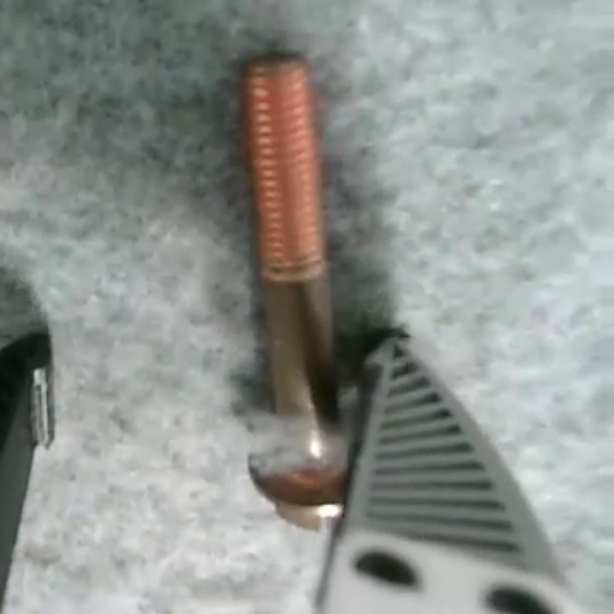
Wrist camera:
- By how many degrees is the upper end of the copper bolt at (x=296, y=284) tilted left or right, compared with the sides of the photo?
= left by 6°
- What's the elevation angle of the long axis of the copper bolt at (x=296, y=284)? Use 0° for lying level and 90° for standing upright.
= 5°
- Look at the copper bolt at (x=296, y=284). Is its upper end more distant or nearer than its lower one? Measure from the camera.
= nearer
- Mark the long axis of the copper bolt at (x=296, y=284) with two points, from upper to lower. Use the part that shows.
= (x=274, y=58) and (x=320, y=525)
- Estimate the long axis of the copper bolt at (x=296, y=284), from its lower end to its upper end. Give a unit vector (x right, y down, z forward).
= x=-0.07, y=-0.88, z=-0.47
